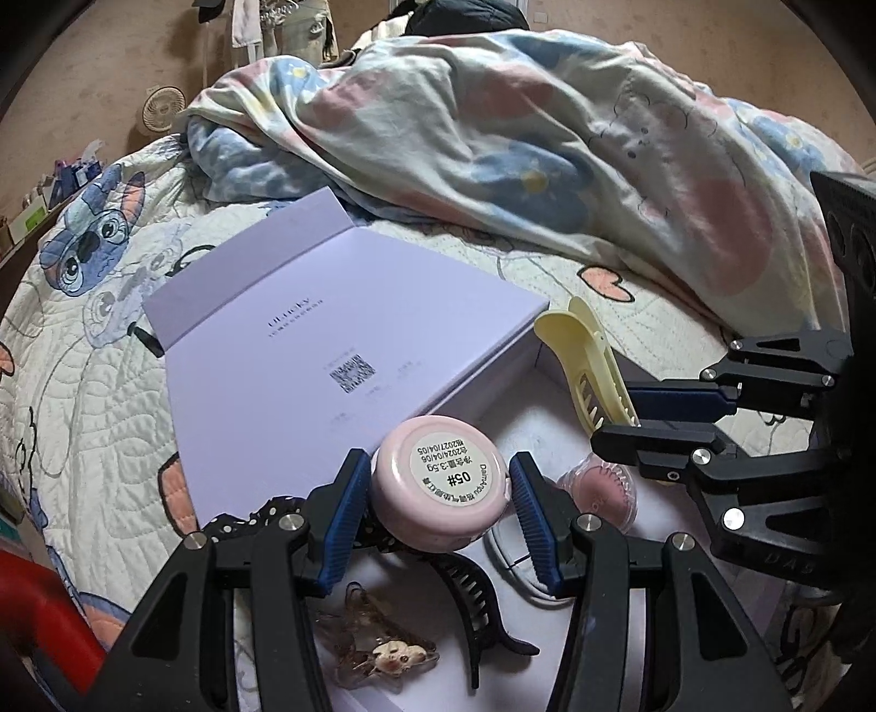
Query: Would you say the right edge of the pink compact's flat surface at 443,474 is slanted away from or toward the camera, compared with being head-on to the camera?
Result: away
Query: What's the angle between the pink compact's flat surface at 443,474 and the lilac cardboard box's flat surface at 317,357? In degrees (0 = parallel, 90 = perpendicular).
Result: 26 degrees
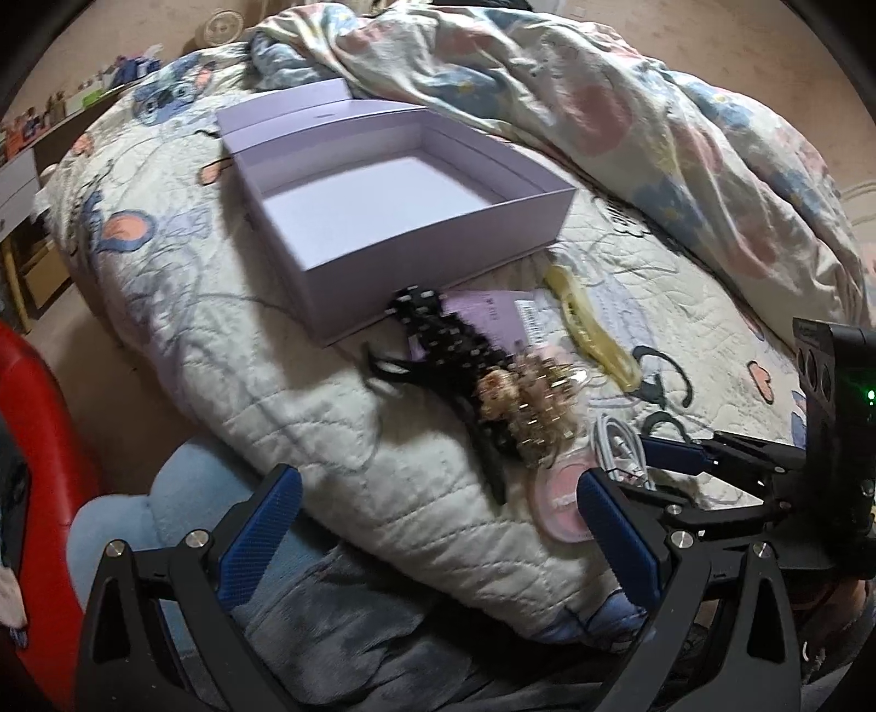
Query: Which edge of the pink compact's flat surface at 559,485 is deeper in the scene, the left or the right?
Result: the right edge
